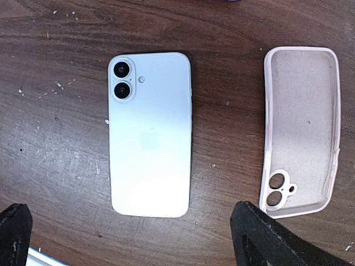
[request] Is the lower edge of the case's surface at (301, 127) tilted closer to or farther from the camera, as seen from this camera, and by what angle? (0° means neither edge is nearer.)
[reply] 8 degrees farther from the camera.
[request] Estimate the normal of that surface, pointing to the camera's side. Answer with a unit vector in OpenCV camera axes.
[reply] (-0.03, 0.15, -0.99)
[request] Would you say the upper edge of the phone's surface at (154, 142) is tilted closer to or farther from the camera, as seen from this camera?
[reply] Closer to the camera.
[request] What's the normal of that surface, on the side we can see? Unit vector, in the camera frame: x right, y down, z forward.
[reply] (-0.03, 0.16, -0.99)
